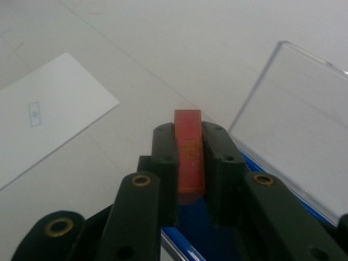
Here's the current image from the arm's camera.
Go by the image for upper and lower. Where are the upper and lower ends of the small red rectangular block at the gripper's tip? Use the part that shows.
<187, 109> and <193, 204>

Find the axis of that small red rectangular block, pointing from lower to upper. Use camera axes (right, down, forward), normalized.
x=-0.03, y=-0.89, z=0.45

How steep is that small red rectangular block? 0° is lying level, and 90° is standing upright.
4 degrees

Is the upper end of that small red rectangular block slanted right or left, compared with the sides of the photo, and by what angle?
Left by 4 degrees

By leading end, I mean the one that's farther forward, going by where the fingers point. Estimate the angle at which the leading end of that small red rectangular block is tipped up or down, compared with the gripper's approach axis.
Up by 45 degrees

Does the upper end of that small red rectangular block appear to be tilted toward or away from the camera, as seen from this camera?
Away

